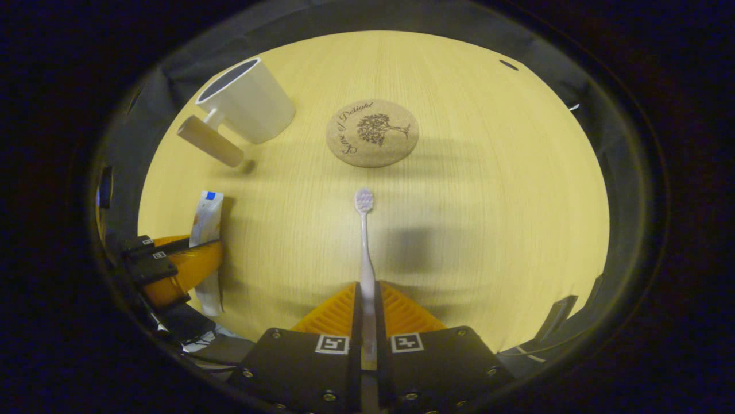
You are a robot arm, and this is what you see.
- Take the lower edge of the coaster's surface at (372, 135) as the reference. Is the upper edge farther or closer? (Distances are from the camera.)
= farther
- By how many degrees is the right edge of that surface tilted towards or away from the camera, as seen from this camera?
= 3° towards
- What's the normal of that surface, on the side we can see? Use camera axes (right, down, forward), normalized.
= [-0.07, -0.16, -0.99]
